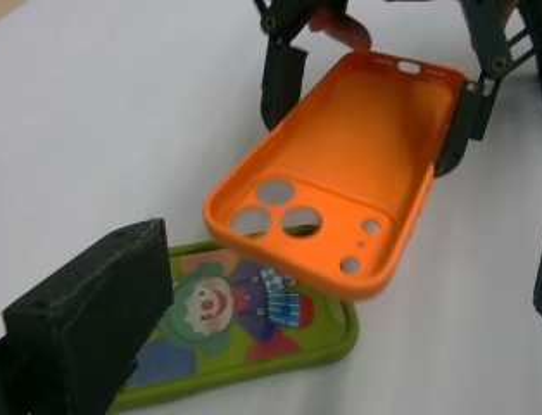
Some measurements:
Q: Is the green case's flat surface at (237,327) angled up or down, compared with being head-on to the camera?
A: up
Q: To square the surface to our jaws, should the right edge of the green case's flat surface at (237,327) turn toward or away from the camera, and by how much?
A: turn it toward the camera by 3 degrees
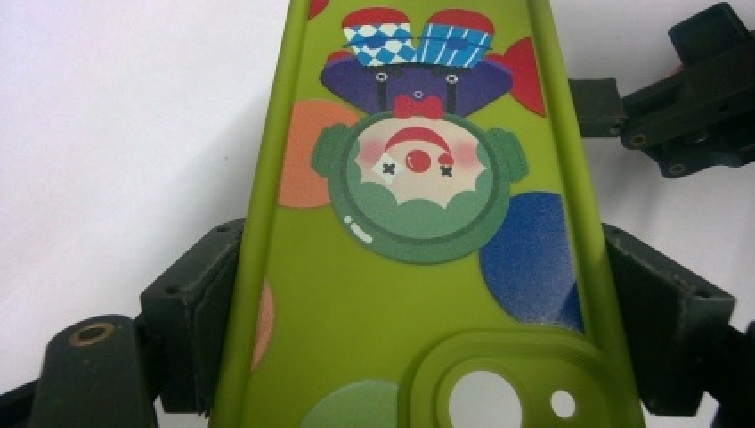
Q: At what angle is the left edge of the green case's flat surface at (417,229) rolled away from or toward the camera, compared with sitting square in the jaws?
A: away by 1 degree
